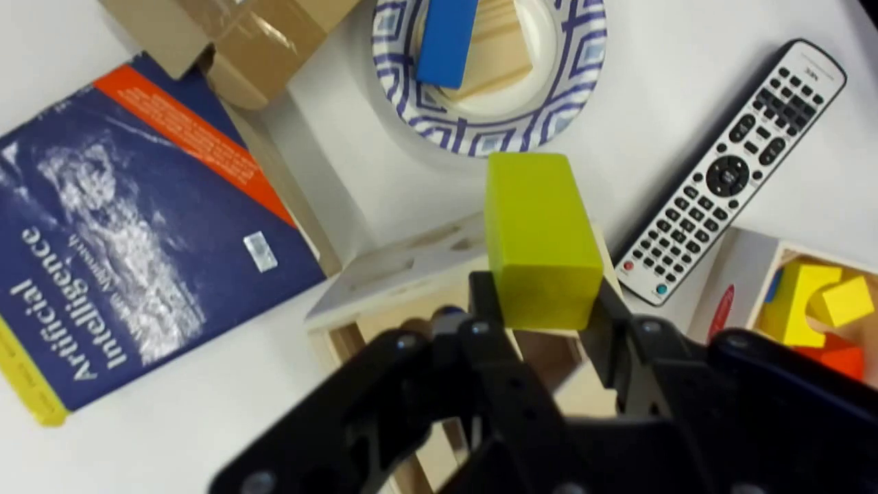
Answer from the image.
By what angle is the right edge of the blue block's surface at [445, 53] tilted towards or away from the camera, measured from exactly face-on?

8 deg towards.

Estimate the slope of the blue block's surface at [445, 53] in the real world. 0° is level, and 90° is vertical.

8 deg.

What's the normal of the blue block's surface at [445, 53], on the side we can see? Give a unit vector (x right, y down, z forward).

x=-0.16, y=0.22, z=-0.96

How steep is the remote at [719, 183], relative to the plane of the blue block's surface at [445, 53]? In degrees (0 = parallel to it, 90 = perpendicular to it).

4 deg.

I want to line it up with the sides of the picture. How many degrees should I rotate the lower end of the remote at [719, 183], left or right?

Turn it 38 deg right.

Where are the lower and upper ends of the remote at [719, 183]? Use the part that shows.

[633, 293] and [823, 48]

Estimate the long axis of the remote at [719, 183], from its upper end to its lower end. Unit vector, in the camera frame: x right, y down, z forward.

x=-0.54, y=0.82, z=0.20

